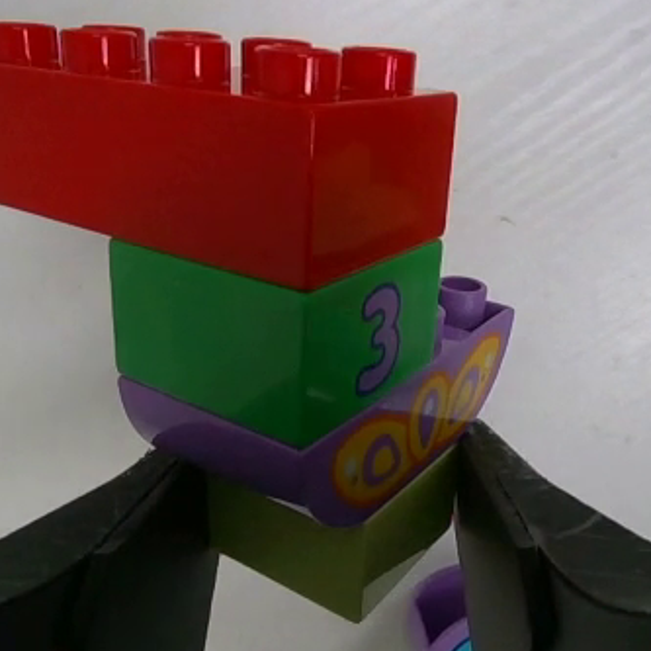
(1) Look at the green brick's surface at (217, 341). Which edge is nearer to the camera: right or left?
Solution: The right edge.
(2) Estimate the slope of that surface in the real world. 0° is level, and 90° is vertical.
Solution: 32 deg.
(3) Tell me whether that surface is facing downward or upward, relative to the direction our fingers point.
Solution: Up.
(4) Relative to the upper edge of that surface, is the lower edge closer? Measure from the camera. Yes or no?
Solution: No.
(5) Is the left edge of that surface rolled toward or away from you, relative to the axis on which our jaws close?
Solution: Away.
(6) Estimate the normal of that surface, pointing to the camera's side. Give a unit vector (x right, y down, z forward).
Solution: [-0.57, 0.34, -0.75]
